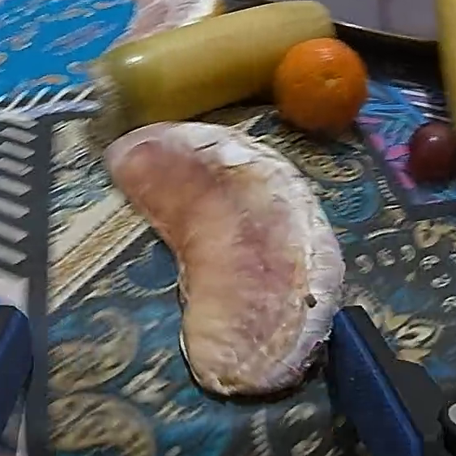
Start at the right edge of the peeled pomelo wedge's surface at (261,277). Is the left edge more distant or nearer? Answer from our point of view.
More distant
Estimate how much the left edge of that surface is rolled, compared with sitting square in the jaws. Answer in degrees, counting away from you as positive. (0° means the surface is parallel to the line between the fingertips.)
25
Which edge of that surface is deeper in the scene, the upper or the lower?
The upper edge
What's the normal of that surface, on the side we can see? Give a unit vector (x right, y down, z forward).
(-0.34, -0.39, -0.86)
